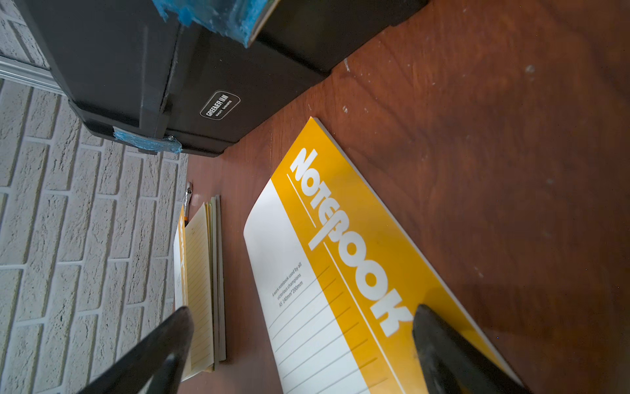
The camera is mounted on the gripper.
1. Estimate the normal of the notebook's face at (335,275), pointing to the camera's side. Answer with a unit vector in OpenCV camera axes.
(-0.76, -0.11, -0.64)
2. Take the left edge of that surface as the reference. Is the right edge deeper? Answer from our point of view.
No
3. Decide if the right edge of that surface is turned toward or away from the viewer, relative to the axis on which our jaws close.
Toward
